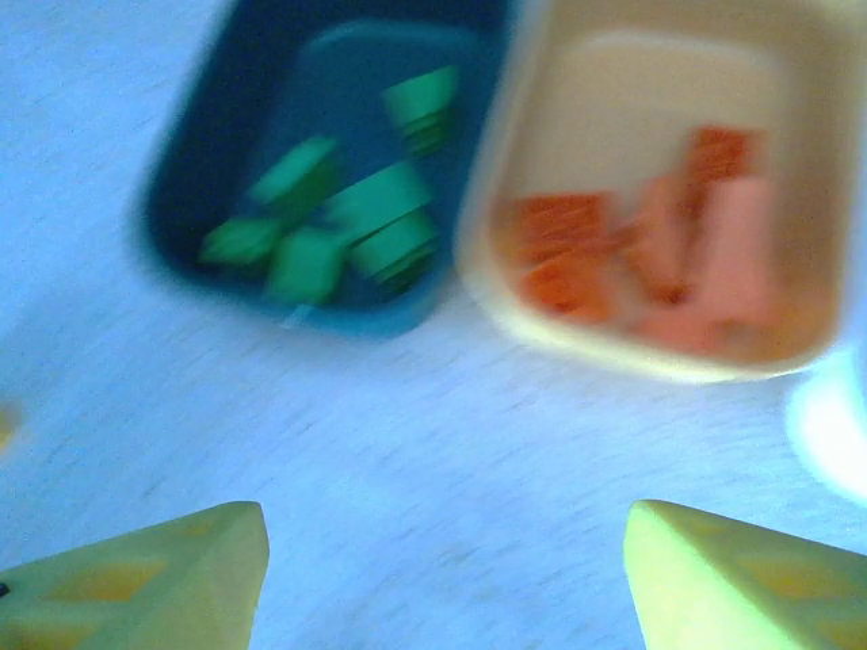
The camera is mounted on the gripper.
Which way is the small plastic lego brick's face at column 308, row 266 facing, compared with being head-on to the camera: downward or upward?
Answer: Up
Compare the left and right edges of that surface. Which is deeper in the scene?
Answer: Left
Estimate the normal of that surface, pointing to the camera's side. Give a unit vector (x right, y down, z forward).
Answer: x=-0.12, y=-0.32, z=-0.94
